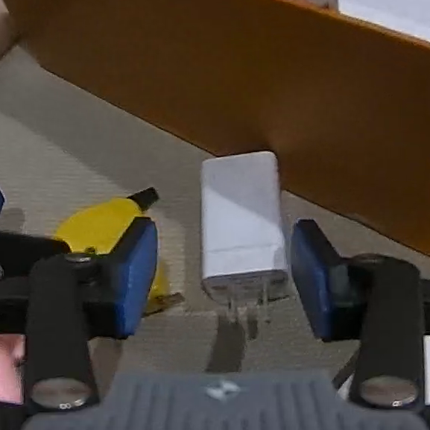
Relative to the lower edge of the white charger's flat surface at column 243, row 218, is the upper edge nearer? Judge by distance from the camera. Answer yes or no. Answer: No.
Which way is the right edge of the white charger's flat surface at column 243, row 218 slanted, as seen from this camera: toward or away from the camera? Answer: Toward.
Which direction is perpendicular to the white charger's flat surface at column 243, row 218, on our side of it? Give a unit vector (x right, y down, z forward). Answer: [-0.24, -0.49, -0.84]
